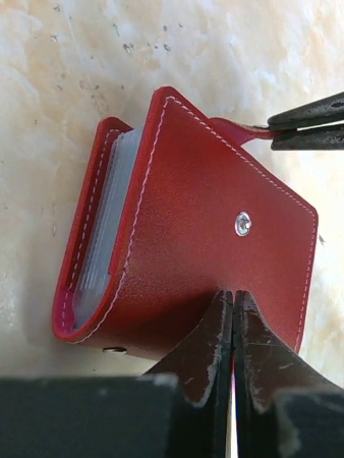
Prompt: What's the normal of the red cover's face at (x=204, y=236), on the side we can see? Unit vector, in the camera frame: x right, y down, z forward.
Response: (0.68, -0.04, -0.73)

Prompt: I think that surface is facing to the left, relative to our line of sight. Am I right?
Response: Nope

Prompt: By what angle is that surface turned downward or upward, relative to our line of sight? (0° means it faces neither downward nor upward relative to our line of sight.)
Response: Up by 3 deg

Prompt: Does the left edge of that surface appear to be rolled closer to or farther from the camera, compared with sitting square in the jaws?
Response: Closer

